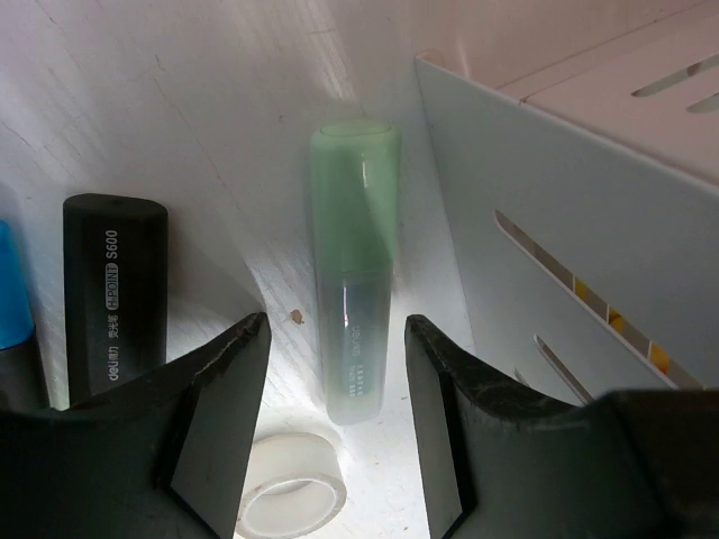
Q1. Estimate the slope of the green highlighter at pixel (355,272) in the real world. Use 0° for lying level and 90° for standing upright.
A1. 9°

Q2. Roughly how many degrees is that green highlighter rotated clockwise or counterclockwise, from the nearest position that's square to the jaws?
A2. 2° clockwise

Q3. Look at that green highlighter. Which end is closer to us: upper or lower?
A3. Upper

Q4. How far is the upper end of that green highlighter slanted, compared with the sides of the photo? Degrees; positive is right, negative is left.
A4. 3

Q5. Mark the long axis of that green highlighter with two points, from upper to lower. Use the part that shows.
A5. (362,120) and (348,424)

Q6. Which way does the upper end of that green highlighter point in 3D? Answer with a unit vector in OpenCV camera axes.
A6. (0.04, -0.74, -0.67)

